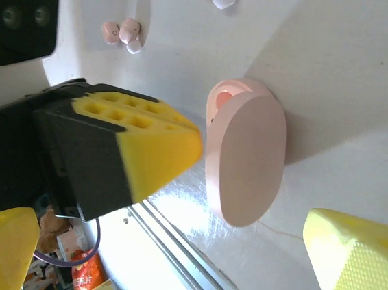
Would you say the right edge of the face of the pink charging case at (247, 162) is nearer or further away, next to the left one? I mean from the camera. Further away
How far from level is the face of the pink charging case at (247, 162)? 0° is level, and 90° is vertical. 89°
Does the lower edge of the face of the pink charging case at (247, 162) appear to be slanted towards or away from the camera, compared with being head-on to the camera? Away from the camera
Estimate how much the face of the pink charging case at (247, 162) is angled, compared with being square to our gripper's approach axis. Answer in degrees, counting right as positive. 37
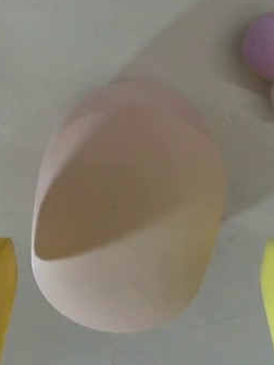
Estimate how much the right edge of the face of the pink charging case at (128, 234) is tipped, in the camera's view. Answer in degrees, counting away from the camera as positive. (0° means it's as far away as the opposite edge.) -3
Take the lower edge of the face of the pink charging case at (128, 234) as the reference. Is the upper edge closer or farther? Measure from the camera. Closer
